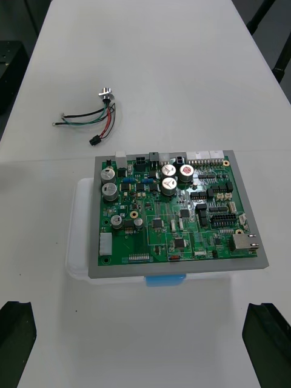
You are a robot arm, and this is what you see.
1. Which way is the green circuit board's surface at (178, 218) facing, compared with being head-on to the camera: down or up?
up
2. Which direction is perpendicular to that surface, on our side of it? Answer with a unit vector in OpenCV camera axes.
x=-0.02, y=-0.49, z=-0.87
